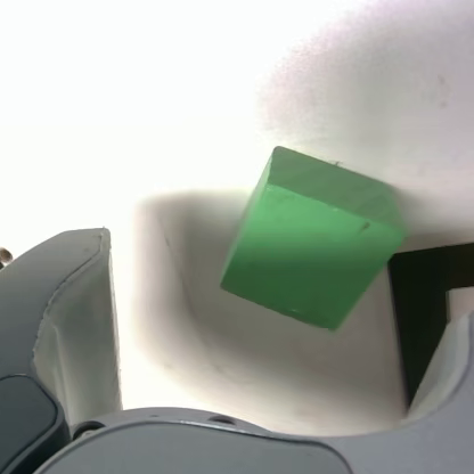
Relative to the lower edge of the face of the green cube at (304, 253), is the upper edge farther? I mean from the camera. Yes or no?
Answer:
No.
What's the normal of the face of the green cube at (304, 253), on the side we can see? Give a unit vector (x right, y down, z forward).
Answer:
[-0.10, 0.42, -0.90]
